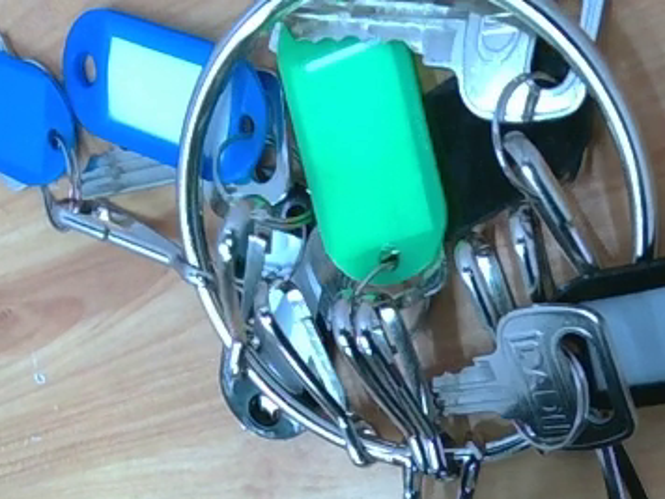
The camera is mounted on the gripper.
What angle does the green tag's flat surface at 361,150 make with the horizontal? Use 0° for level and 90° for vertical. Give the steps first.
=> Normal (right, down, forward): [-0.38, 0.00, -0.93]
Up: [-0.51, 0.14, -0.85]
Result: 12°
